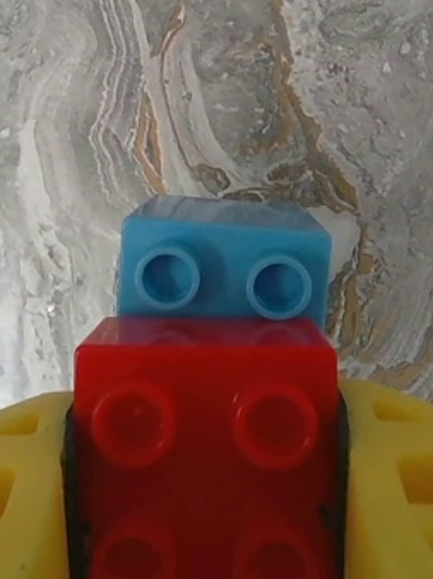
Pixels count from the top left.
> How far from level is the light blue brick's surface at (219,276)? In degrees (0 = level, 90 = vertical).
3°
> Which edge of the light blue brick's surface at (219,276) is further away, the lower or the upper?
lower
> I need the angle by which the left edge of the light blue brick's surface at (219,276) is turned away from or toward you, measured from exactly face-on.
0°
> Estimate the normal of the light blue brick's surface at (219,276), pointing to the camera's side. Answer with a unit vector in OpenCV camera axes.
x=-0.01, y=0.17, z=-0.99
